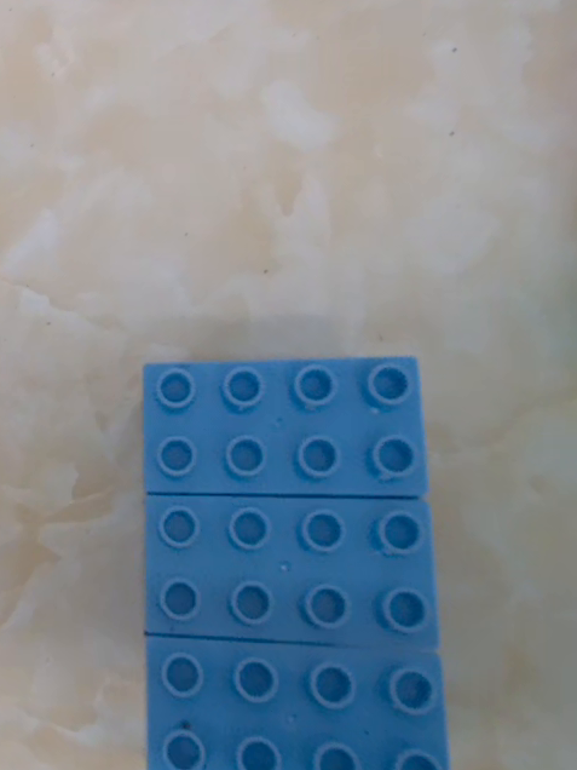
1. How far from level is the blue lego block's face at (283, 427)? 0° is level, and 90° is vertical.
1 deg
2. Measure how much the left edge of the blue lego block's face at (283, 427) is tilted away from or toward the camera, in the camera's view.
10 deg toward
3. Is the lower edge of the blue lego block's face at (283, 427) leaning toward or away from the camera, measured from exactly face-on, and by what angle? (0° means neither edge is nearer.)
15 deg toward
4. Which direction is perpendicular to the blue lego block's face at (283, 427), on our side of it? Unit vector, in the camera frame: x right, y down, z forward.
[0.16, -0.30, -0.94]
